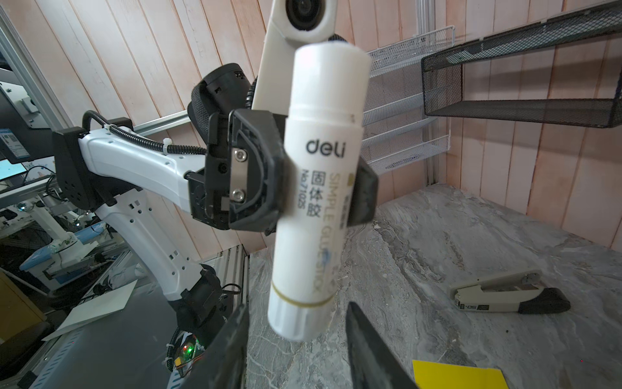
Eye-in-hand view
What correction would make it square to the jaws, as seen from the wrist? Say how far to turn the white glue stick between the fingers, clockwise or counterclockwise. turn it counterclockwise by 7°
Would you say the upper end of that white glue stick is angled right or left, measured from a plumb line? right
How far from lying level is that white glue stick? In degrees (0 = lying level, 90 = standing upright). 66°
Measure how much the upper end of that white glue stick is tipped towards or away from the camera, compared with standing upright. away by 9°
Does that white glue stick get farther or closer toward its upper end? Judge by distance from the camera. closer
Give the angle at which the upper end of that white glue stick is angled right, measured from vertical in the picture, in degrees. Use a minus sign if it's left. 8
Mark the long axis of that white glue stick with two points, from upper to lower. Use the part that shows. (335,41) and (295,340)
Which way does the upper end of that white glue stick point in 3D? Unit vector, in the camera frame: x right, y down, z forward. x=0.13, y=-0.96, z=-0.23
